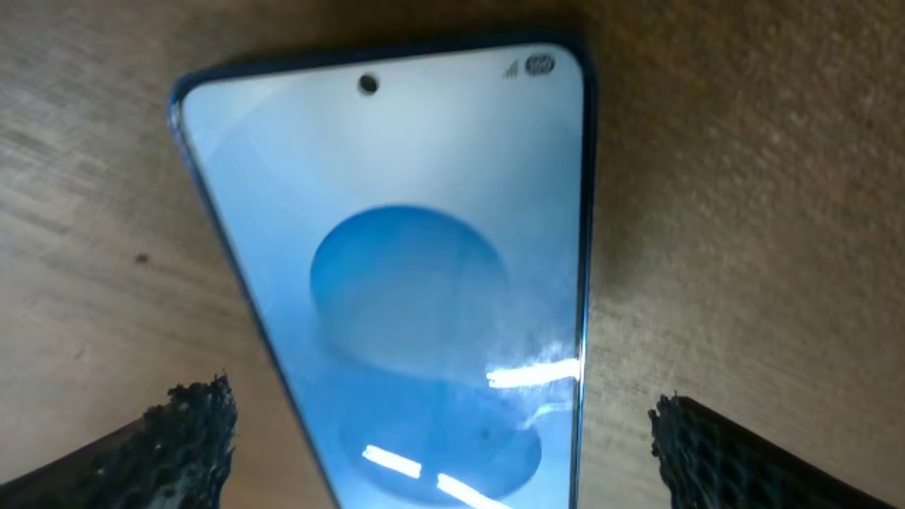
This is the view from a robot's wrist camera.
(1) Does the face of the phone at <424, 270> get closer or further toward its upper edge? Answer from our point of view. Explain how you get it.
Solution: Normal (right, down, forward): x=-0.05, y=0.51, z=-0.86
Result: Closer
